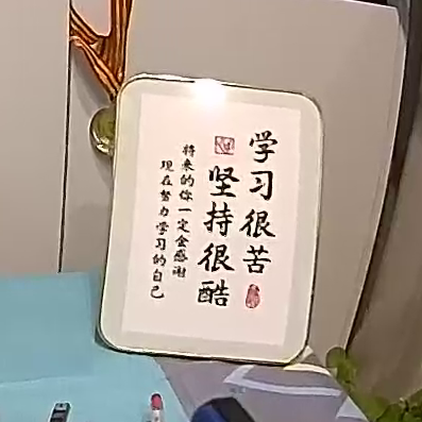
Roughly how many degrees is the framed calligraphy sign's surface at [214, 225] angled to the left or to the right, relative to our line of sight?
right by 9 degrees
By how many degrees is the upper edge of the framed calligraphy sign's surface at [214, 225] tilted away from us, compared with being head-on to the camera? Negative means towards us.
3
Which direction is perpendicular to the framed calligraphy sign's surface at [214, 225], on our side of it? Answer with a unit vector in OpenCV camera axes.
[0.16, -0.07, -0.98]
